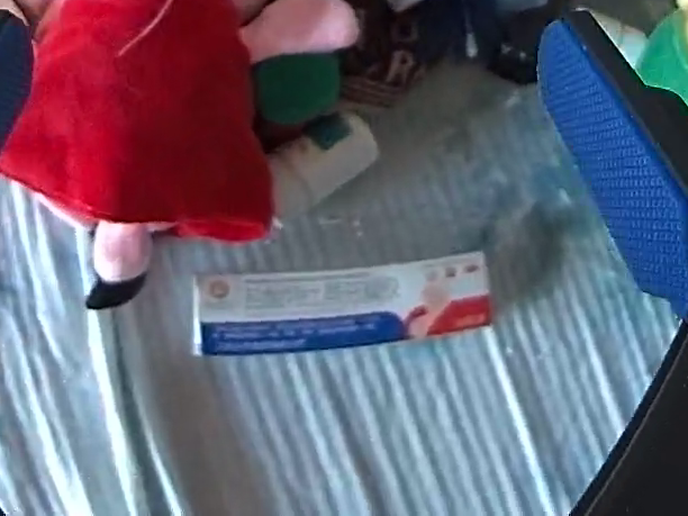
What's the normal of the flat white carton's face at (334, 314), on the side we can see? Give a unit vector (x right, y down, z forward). x=0.22, y=-0.07, z=-0.97
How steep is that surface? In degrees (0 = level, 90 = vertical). 1 deg.
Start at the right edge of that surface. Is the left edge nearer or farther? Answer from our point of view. Nearer.
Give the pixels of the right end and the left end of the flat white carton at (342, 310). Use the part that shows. (491, 288) and (191, 317)
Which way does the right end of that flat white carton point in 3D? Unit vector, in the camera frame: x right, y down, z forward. x=0.97, y=-0.08, z=0.22
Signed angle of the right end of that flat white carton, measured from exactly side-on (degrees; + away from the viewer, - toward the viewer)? 13
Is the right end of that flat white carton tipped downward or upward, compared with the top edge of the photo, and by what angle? 5 deg up.
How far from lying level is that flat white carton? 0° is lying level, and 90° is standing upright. 0 deg.
